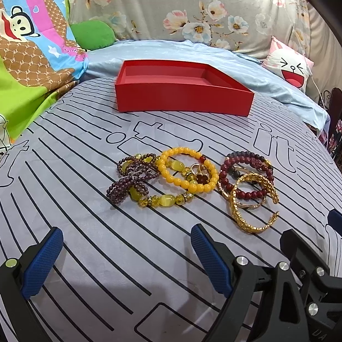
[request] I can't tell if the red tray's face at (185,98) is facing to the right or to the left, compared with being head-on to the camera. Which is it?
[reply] right
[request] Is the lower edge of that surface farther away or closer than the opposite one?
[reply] farther away
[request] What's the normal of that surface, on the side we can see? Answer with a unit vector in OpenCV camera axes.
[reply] [0.13, 0.75, -0.65]
